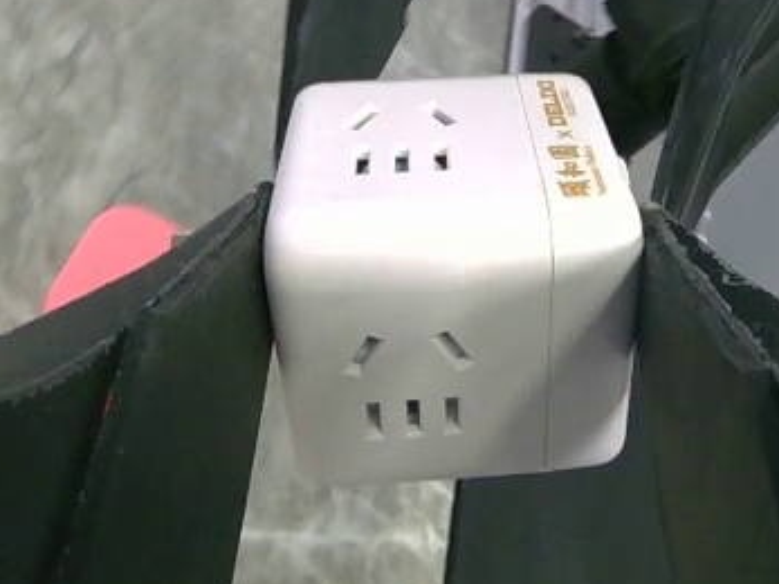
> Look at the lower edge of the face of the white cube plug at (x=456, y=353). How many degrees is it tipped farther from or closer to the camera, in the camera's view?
farther by 43°
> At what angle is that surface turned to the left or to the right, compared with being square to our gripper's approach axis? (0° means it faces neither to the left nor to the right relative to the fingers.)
right by 7°
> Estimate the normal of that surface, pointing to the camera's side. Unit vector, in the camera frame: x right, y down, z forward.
[0.00, 0.62, -0.78]
